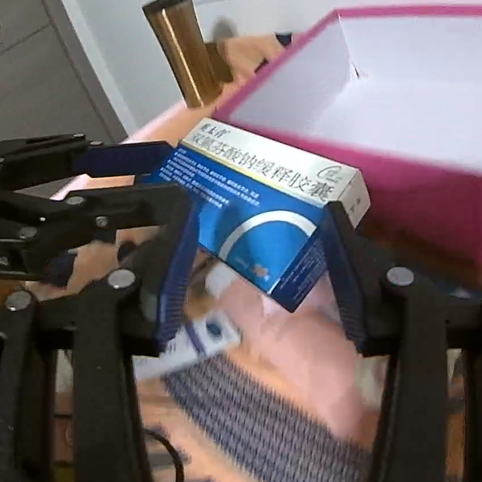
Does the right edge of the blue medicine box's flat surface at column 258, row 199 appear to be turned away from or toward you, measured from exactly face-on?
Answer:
Toward.
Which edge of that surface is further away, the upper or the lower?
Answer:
Upper.
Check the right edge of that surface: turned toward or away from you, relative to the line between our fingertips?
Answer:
Toward.
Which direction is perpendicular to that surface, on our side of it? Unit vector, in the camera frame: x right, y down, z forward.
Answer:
(-0.46, -0.37, -0.80)
